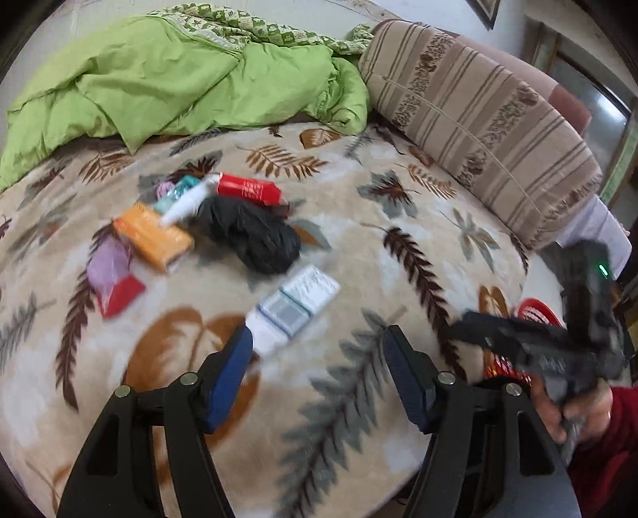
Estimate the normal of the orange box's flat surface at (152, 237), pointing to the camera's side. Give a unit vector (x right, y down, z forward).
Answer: x=0.29, y=-0.63, z=-0.72
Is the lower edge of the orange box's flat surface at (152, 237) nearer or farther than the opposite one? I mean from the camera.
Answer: Nearer.
